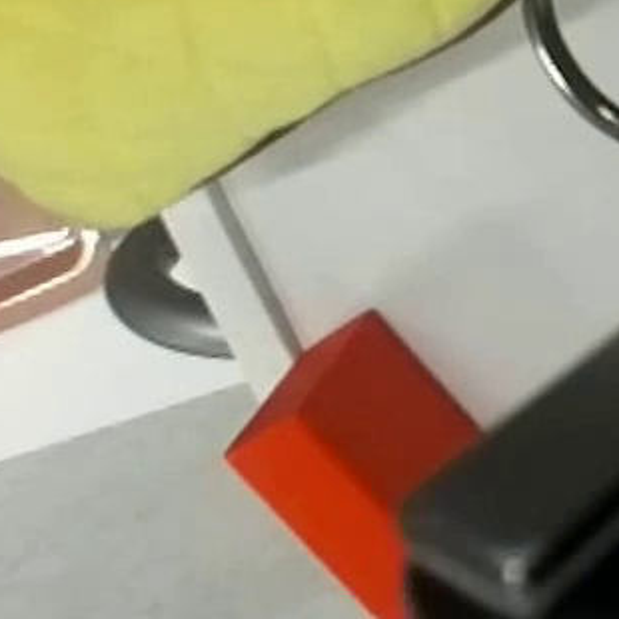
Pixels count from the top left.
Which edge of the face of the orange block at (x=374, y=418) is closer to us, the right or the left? the left edge
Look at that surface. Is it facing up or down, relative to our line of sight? up
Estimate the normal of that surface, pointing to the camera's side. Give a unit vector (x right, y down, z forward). x=0.61, y=-0.51, z=-0.61
